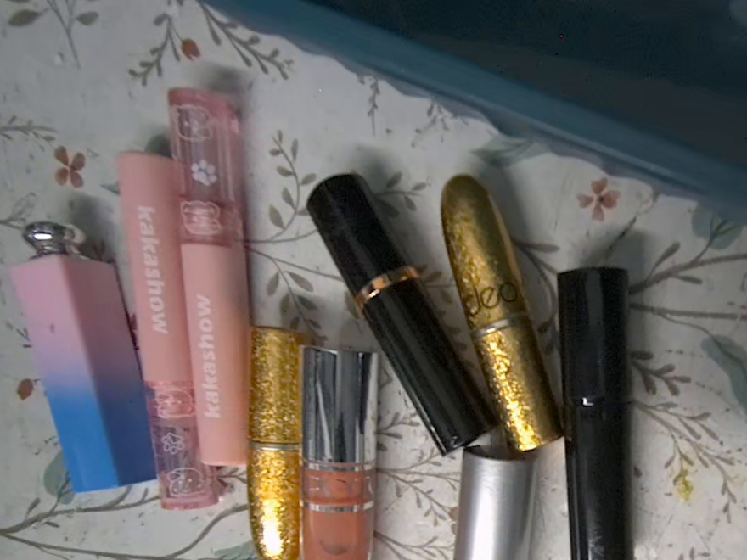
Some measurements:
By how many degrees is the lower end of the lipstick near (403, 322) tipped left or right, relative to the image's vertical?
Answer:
29° right
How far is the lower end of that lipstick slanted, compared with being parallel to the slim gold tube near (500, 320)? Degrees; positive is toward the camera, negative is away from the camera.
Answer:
5
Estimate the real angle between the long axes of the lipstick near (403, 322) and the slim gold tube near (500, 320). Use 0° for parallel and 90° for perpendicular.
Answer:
12°
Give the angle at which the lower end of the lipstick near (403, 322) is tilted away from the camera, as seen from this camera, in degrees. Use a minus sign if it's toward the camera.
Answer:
-17
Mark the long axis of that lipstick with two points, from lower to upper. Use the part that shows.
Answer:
(470, 442) and (324, 180)
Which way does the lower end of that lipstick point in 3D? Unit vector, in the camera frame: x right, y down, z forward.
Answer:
(0.45, 0.82, -0.35)
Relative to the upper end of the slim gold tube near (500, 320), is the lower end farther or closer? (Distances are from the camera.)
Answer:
Closer
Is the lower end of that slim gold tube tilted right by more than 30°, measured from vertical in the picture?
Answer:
No
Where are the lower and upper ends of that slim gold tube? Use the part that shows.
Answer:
(540, 446) and (456, 176)
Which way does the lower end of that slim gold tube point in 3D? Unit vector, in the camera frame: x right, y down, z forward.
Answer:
(0.28, 0.92, -0.27)
